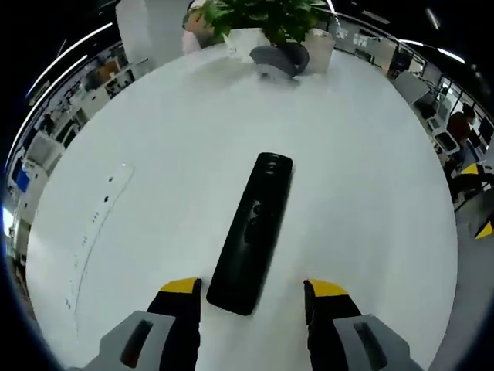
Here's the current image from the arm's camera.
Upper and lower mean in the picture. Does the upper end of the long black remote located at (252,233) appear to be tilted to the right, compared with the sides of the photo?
Yes
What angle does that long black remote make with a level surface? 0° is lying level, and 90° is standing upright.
1°
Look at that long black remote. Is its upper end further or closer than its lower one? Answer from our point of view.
Further
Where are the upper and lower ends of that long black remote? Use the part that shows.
(277,154) and (227,310)
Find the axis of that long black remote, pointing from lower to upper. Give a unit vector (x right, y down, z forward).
[0.31, -0.82, 0.47]
